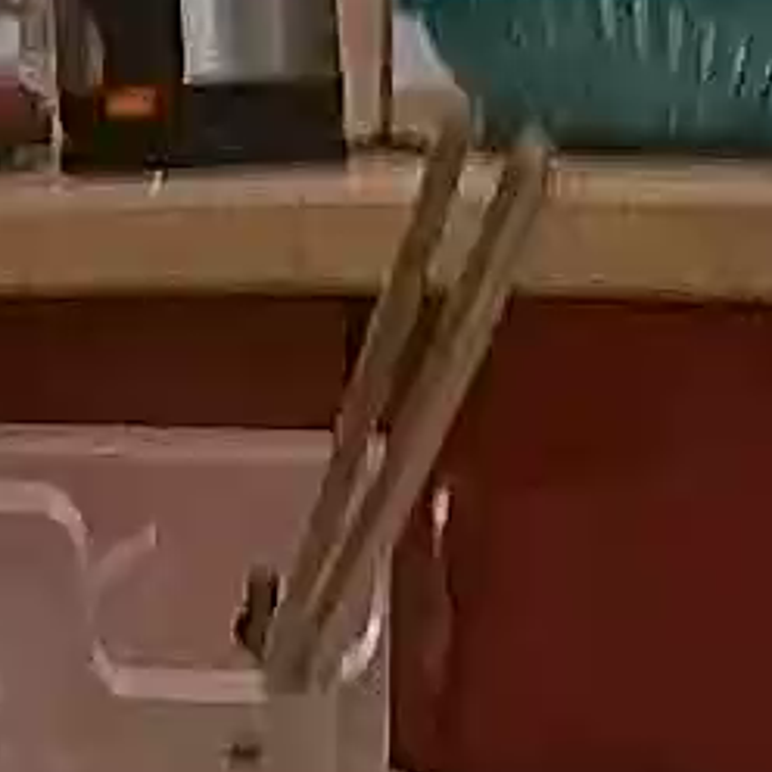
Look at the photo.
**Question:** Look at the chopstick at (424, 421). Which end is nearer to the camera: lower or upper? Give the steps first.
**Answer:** Ends: lower (298, 700); upper (547, 143)
Axis, upper to lower (right, down, forward): x=-0.32, y=0.76, z=0.56
Result: The upper end.

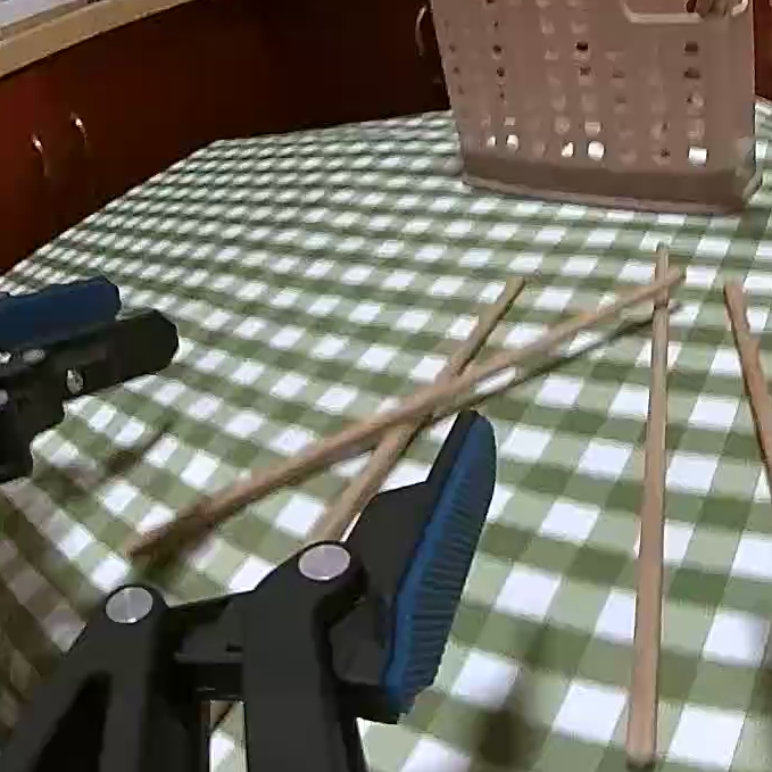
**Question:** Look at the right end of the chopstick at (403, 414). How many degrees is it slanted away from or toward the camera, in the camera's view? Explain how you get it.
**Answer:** Ends: right (682, 270); left (128, 549)
Axis, left to right (right, down, forward): x=0.89, y=-0.44, z=0.12
Result: Away from the camera by 9 degrees.

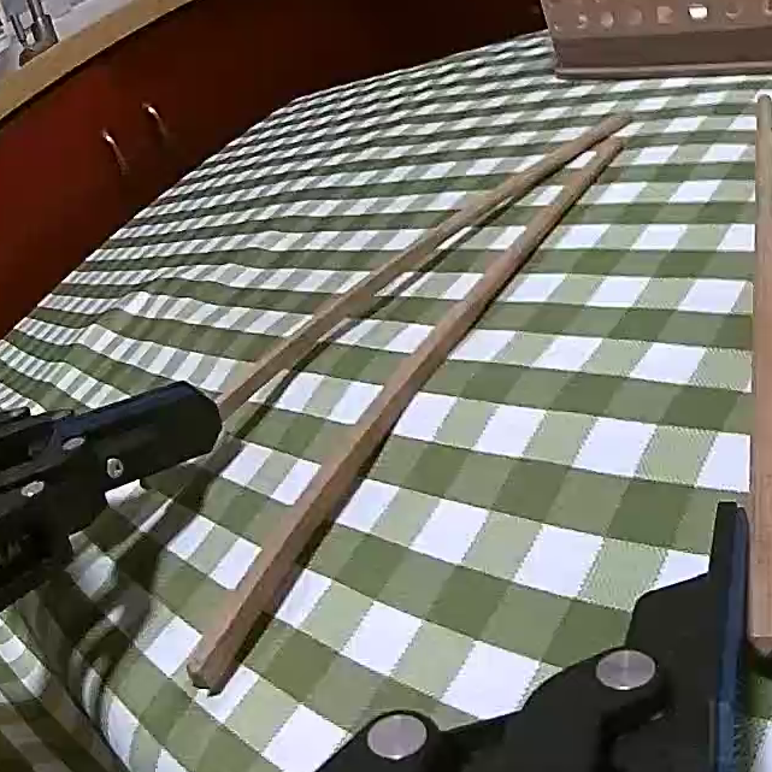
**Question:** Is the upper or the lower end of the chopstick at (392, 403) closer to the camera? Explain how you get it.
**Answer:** Ends: upper (622, 140); lower (198, 686)
Axis, lower to upper (right, down, forward): x=0.57, y=-0.67, z=0.47
Result: The lower end.

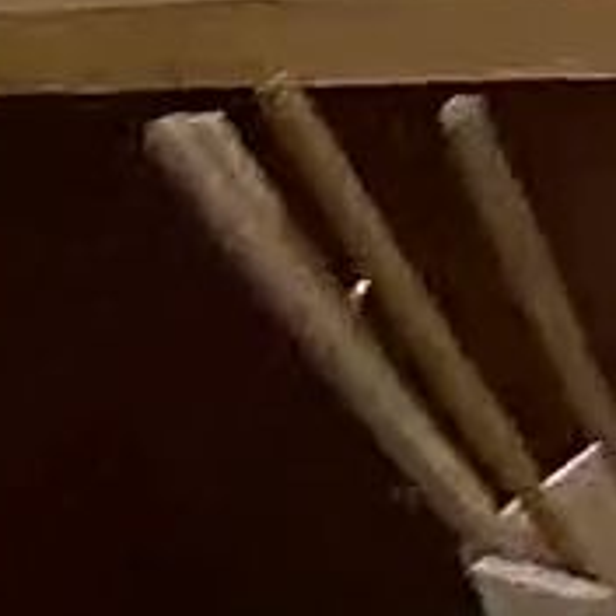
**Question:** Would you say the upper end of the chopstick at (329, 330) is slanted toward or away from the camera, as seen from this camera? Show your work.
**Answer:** Ends: upper (171, 107); lower (495, 547)
Axis, lower to upper (right, down, forward): x=-0.58, y=-0.77, z=-0.27
Result: Toward the camera.

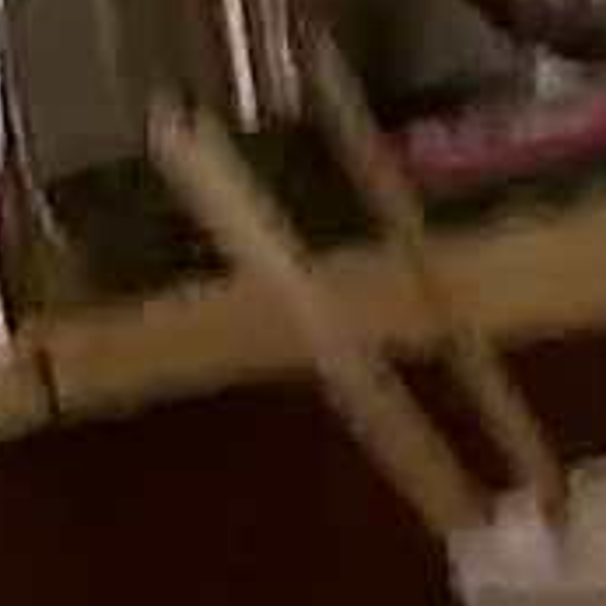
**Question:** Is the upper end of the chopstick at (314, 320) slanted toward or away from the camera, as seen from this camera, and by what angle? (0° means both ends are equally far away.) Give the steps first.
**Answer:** Ends: upper (161, 111); lower (473, 528)
Axis, lower to upper (right, down, forward): x=-0.62, y=-0.78, z=-0.07
Result: Toward the camera by 5 degrees.

